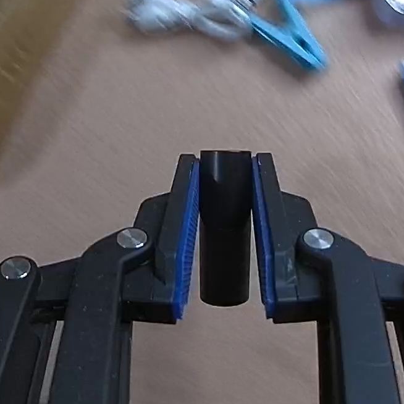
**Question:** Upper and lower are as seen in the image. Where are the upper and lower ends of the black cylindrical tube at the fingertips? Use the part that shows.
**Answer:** (226, 151) and (222, 305)

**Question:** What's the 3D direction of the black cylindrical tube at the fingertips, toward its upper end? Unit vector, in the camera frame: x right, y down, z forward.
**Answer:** x=0.02, y=-0.98, z=-0.20

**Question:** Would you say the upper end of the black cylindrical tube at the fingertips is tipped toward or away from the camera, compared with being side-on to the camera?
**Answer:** toward

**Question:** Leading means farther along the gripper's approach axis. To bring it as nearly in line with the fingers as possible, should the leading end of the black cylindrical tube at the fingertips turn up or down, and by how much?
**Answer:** turn it down by 67°

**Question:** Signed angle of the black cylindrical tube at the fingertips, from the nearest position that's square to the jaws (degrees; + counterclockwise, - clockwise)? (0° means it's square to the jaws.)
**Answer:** -1

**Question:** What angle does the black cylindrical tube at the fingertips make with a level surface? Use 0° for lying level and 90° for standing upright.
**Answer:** 16°

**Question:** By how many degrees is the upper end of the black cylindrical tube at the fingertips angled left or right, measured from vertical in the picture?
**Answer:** right by 1°

